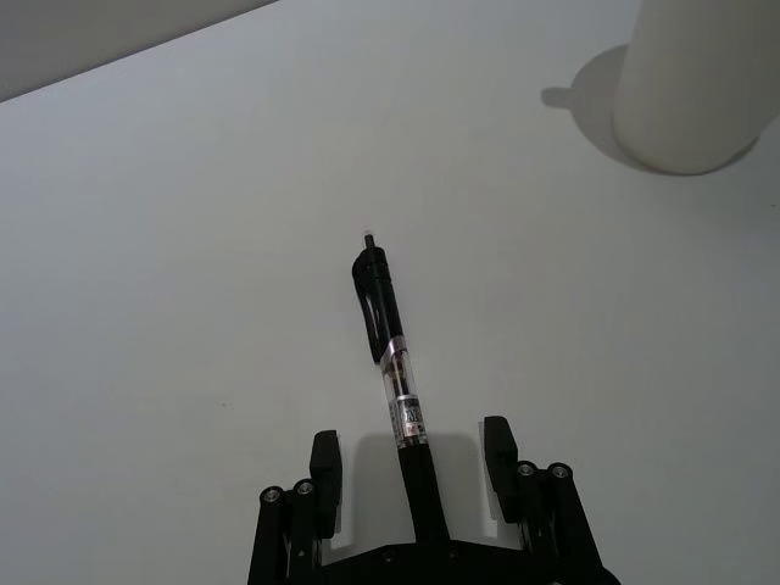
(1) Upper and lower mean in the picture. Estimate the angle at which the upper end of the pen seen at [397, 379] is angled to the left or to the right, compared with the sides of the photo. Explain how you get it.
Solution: Ends: upper [362, 234]; lower [435, 542]
Result: left by 13°
